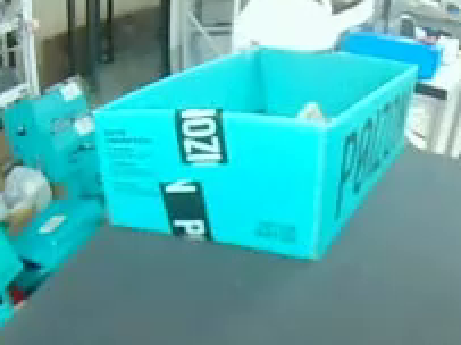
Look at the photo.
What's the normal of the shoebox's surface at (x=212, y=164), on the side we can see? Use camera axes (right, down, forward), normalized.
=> x=-0.46, y=0.39, z=-0.80
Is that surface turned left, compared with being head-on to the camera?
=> yep
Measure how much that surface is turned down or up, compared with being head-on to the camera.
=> down by 25 deg
